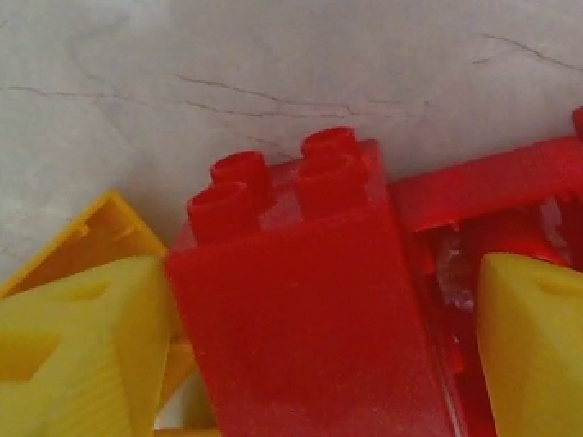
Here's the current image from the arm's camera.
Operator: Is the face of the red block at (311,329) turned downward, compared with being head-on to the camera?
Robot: yes
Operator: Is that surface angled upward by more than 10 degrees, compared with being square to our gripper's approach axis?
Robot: yes
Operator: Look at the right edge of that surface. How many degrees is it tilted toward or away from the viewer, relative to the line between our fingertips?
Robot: 3 degrees toward the viewer
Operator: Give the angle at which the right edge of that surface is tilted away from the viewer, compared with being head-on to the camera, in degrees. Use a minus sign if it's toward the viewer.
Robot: -4
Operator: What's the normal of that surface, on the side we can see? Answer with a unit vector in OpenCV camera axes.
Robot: (-0.09, 0.38, -0.92)
